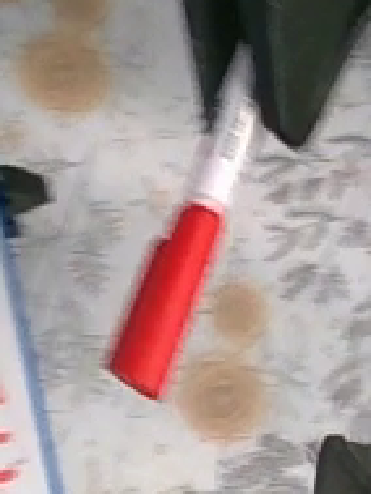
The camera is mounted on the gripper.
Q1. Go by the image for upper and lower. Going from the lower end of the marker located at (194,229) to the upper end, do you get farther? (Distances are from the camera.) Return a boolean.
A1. True

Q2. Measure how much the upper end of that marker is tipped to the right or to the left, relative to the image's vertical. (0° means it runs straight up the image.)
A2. 22 degrees right.

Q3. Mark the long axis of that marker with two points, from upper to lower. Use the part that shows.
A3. (261,65) and (129,389)

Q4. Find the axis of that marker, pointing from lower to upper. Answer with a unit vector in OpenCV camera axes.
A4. (0.34, -0.84, 0.43)

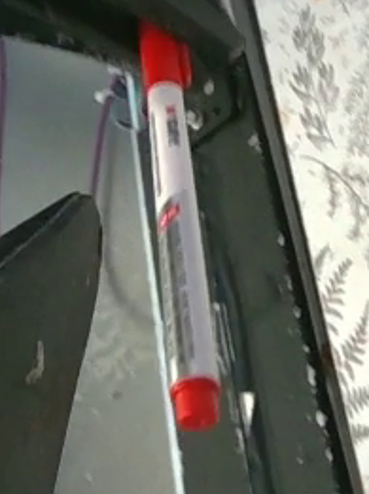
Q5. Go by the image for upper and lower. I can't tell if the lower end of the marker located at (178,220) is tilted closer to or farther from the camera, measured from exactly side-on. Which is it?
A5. Closer.

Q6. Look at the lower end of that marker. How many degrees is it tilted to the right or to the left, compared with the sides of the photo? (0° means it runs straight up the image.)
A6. 6 degrees right.

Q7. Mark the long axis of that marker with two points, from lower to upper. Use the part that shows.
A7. (202,429) and (156,22)

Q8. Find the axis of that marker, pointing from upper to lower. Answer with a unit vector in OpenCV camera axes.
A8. (0.10, 0.79, -0.61)

